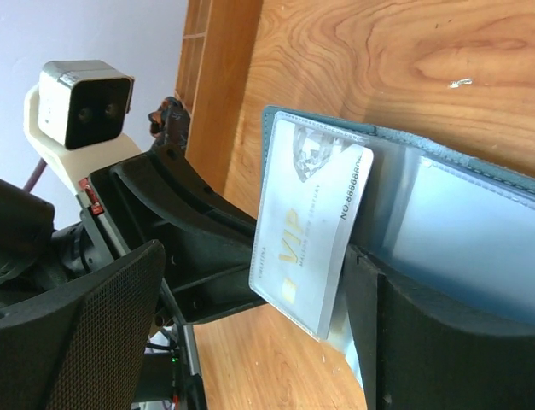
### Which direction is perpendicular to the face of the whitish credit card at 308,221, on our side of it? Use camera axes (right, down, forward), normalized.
(-0.76, 0.15, -0.63)

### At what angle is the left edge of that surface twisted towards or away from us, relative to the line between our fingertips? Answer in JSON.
{"direction": "away", "degrees": 50}

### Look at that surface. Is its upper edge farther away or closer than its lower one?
Closer

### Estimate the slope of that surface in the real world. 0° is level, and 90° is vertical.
23 degrees

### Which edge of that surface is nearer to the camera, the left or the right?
The right edge

